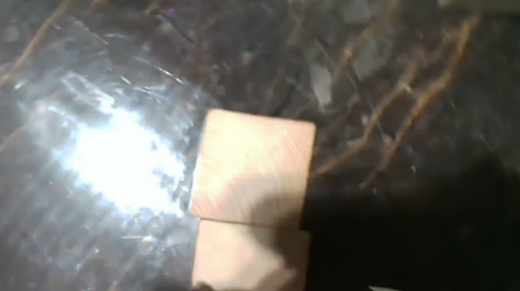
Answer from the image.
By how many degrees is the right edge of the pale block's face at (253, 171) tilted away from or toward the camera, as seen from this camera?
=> away by 7°
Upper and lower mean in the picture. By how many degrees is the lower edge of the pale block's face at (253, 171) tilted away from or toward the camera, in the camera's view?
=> toward by 2°
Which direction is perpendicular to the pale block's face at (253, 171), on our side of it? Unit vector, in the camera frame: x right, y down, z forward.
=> x=0.12, y=-0.08, z=-0.99
